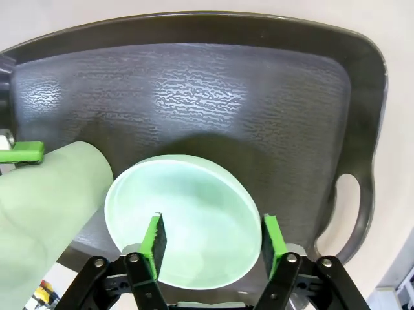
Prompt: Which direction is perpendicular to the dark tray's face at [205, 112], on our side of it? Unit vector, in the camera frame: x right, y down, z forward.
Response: x=-0.18, y=0.36, z=-0.91

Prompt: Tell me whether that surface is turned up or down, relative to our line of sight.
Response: down

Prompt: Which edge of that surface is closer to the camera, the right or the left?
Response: right

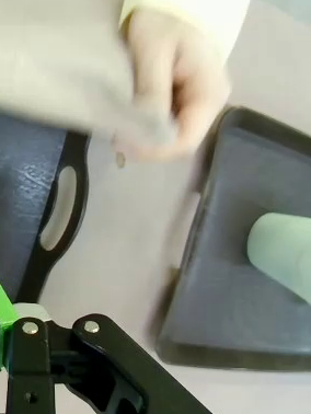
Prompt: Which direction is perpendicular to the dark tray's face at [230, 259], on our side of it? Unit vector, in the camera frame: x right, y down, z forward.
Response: x=0.36, y=0.14, z=-0.92

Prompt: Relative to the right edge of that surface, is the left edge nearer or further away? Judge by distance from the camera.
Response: nearer

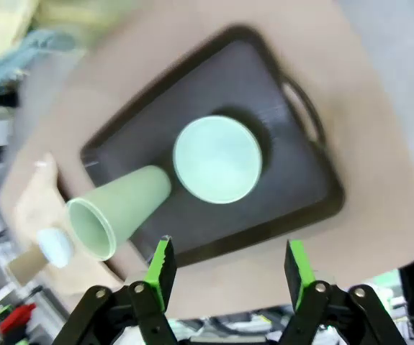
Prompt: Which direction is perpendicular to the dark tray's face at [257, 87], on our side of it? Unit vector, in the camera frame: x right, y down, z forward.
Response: x=-0.37, y=0.32, z=-0.87

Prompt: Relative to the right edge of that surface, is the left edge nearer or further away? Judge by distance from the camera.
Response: further away

